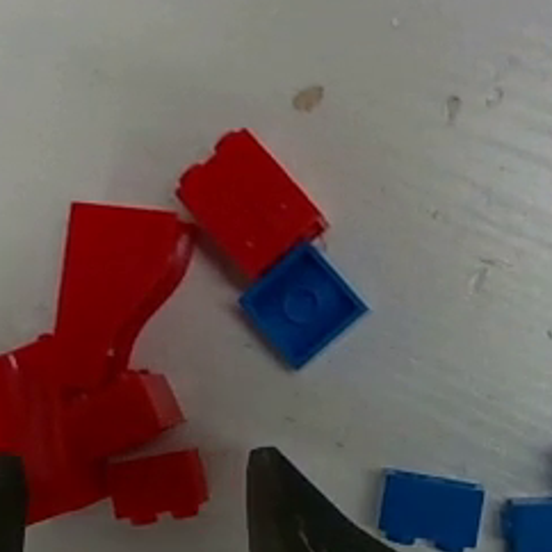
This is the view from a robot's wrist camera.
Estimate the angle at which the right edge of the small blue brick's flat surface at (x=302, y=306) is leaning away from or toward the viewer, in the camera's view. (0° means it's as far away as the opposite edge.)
3° toward the viewer.
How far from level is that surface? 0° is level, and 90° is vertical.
4°.
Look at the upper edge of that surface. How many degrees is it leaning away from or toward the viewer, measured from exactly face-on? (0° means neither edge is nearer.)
0°.
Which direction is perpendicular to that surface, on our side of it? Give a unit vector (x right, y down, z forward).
[-0.08, -0.04, -1.00]
